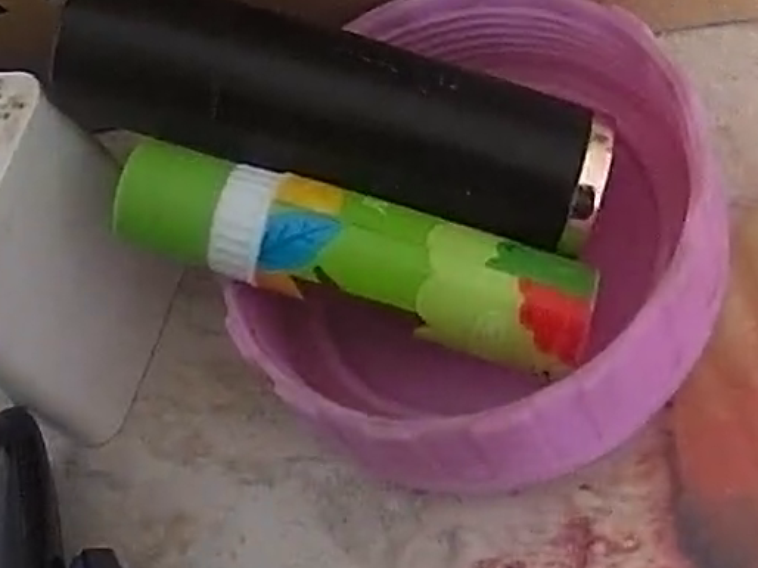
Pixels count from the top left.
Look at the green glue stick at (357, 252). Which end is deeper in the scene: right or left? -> the left end
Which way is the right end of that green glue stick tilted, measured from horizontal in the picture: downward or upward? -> downward
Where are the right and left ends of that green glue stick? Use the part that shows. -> (591, 329) and (119, 181)
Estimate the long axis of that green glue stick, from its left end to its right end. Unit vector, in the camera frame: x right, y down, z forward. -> (0.95, 0.30, -0.13)
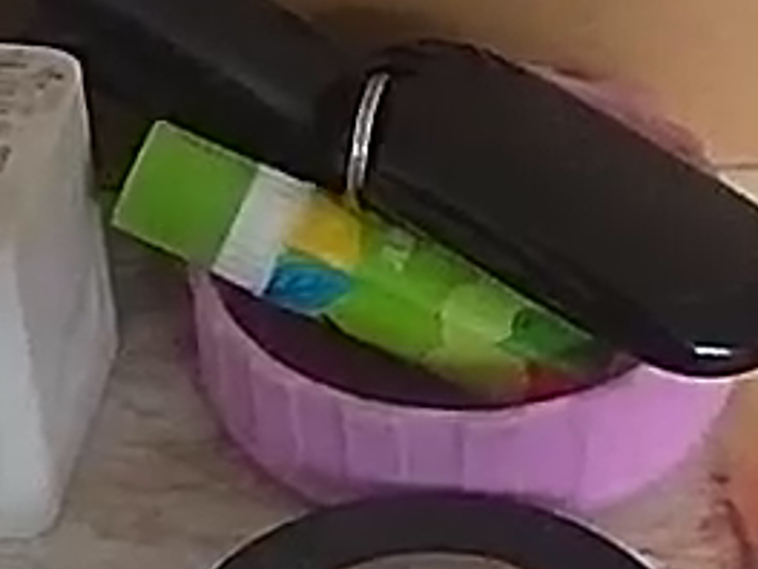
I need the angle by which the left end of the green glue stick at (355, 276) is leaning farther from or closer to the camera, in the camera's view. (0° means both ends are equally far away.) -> closer to the camera by 2°
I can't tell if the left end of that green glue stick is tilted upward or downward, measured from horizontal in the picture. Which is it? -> upward
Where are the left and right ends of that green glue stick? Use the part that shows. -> (126, 170) and (584, 382)
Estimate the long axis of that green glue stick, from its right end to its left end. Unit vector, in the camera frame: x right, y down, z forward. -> (-0.91, -0.42, -0.04)
